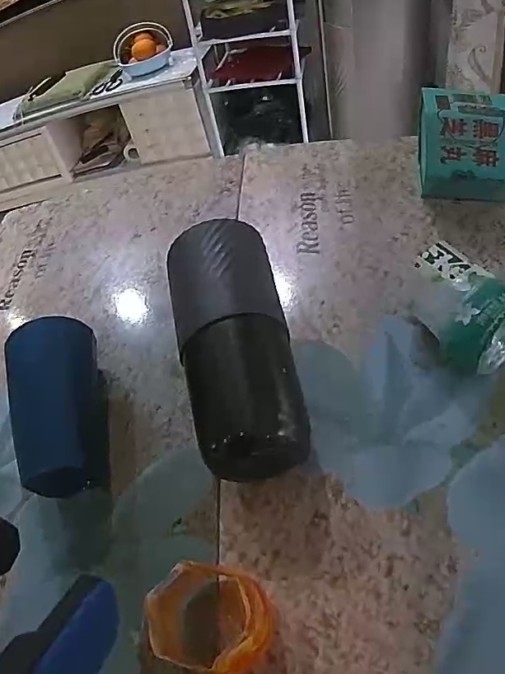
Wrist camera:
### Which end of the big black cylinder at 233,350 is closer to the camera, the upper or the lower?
lower

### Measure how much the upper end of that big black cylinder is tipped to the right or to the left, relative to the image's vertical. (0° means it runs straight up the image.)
13 deg left

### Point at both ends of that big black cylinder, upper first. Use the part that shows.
206,221 and 264,479

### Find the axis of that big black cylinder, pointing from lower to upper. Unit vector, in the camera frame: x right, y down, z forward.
x=-0.21, y=-0.83, z=0.52

